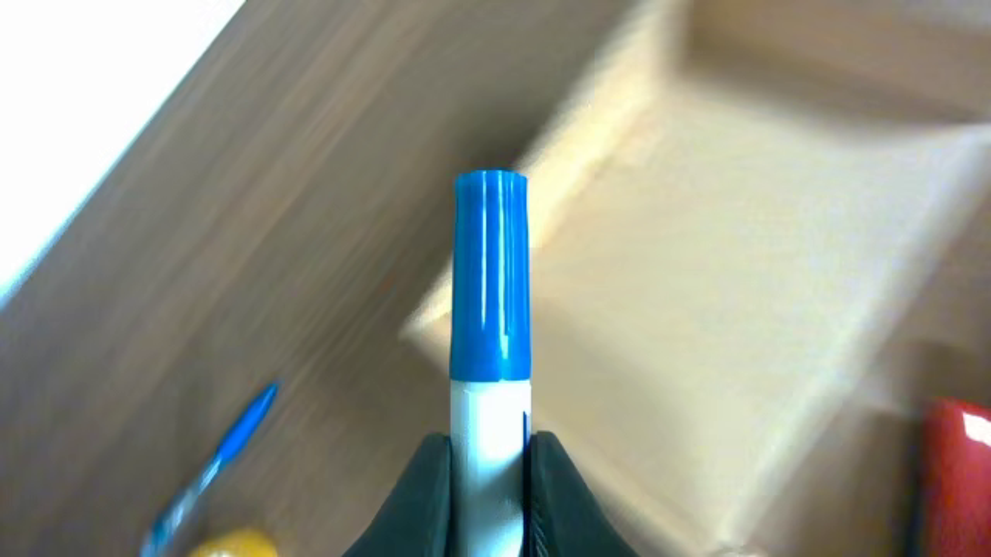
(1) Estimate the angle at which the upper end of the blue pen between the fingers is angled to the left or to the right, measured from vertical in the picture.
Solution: 0 deg
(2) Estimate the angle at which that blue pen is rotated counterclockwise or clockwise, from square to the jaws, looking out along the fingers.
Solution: CCW by 1 deg
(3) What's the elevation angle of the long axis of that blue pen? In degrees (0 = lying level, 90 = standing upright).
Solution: 0 deg
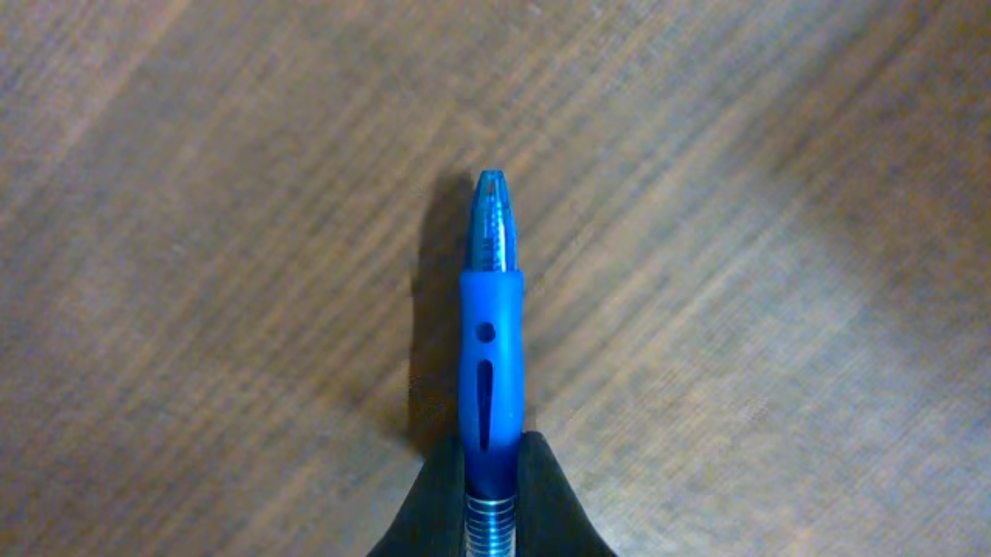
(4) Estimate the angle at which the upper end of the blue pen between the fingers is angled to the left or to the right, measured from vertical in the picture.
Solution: 0 deg
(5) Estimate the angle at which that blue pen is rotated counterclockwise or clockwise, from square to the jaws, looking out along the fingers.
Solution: CCW by 1 deg
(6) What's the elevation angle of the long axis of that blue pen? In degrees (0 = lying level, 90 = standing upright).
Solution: 8 deg
